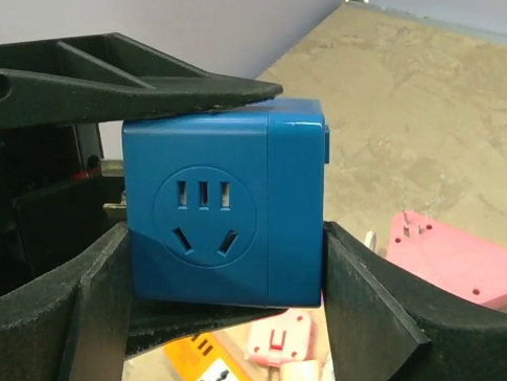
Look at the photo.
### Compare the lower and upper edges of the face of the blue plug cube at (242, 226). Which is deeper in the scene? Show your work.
Normal (right, down, forward): x=-0.08, y=0.15, z=-0.98
Result: lower

